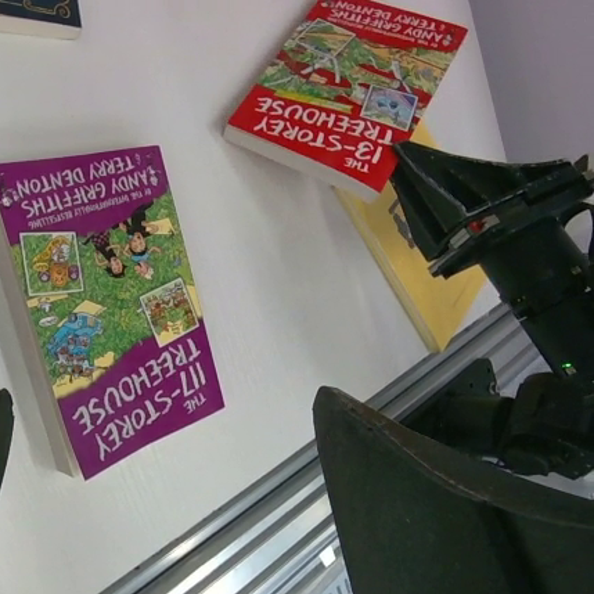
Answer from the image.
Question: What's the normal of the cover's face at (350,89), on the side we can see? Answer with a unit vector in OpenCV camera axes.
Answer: (0.17, -0.50, -0.85)

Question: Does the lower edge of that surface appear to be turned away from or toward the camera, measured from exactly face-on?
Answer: toward

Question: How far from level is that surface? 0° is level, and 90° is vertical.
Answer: 41°

